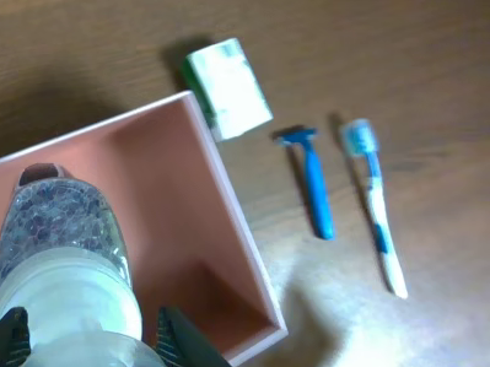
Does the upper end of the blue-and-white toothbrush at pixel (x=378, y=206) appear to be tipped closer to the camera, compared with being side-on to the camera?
yes
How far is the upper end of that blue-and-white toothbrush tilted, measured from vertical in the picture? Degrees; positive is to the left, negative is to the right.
11
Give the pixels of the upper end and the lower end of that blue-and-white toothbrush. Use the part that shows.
(x=360, y=119) and (x=396, y=298)
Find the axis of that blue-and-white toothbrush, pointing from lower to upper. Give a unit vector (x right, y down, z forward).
x=-0.21, y=-0.96, z=-0.16
